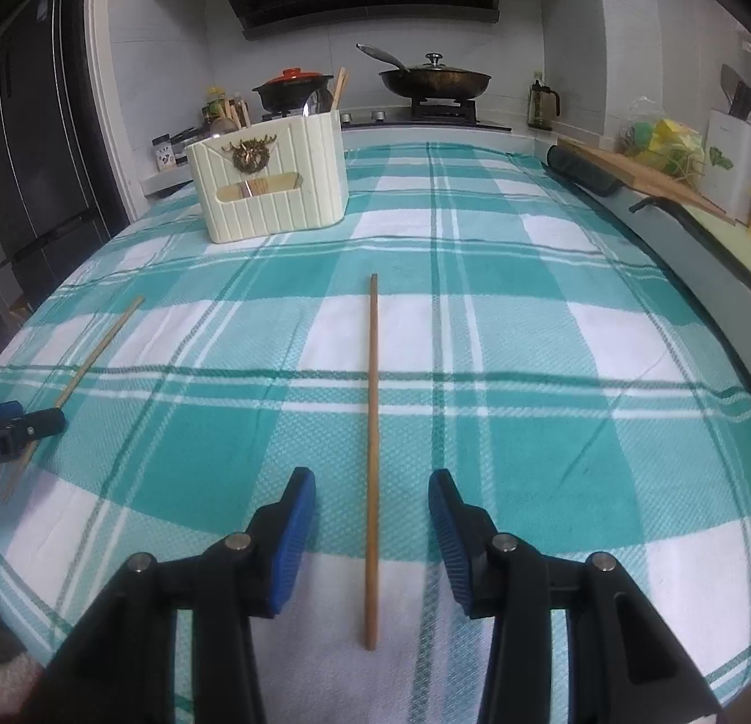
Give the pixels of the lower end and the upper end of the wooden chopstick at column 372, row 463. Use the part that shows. column 371, row 650 and column 373, row 273
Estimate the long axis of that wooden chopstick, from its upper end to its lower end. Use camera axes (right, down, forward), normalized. x=0.00, y=0.70, z=-0.71
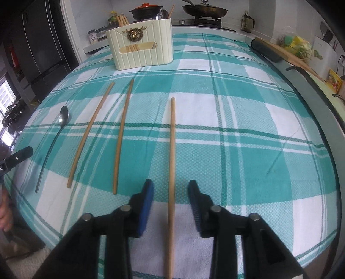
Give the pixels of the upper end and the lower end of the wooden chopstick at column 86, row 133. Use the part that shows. column 114, row 82 and column 68, row 187
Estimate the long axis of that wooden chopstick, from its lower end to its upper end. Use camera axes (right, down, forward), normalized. x=0.02, y=-0.81, z=0.58
